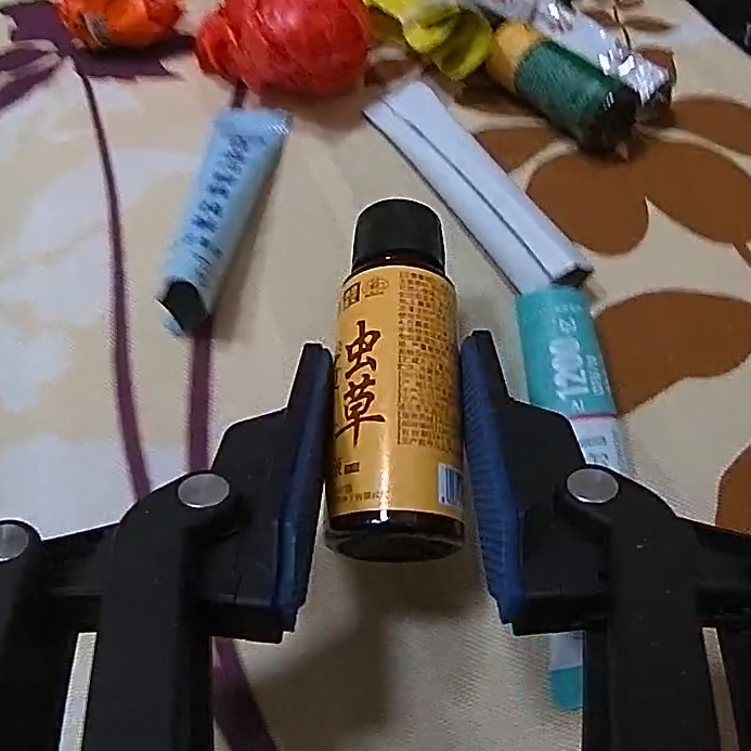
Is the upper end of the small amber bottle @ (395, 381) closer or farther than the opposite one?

Farther.

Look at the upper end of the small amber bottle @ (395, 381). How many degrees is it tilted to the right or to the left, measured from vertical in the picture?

Right by 1 degree.

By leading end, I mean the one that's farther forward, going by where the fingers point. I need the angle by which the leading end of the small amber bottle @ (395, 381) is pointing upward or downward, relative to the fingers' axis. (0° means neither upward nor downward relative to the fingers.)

Up by 28 degrees.

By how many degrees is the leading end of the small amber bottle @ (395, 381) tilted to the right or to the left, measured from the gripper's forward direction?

Right by 1 degree.

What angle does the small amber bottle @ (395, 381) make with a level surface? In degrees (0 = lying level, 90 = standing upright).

0 degrees.

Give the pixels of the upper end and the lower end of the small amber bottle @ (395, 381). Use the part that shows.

(397, 200) and (392, 560)

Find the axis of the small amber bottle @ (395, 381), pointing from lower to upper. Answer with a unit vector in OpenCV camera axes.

[0.03, -0.86, 0.51]

